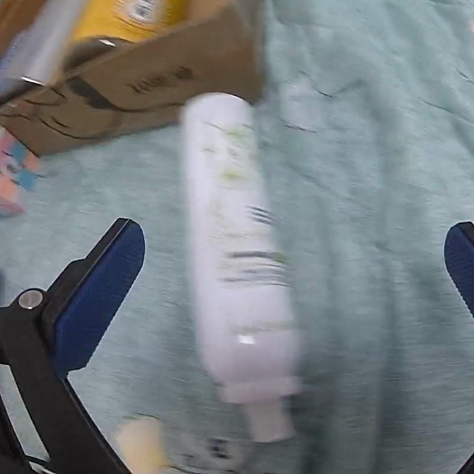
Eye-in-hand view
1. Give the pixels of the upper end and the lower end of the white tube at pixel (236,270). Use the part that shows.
(216,93) and (270,441)
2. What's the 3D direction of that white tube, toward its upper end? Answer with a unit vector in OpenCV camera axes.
(-0.12, -0.94, 0.33)
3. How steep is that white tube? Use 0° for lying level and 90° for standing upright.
4 deg
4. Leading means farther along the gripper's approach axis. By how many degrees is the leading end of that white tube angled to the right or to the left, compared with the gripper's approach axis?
14 deg to the left
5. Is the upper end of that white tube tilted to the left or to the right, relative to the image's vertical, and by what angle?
9 deg to the left
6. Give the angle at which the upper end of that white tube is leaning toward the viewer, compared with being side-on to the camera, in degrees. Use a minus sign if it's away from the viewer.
-18
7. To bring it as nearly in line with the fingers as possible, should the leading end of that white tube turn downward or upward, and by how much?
turn it 37 deg downward
